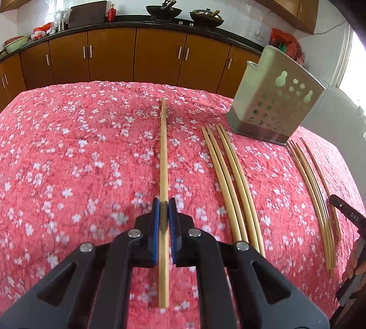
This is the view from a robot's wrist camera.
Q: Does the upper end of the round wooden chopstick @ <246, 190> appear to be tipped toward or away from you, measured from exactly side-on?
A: away
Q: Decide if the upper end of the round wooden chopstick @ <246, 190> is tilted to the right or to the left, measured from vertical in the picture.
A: left
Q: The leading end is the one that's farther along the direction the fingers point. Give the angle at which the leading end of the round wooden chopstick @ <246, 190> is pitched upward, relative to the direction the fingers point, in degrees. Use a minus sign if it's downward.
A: 37
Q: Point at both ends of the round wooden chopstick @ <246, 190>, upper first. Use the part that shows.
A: <218, 125> and <264, 257>
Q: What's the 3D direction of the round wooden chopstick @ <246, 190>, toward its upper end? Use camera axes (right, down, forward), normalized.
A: [-0.15, -0.79, 0.60]
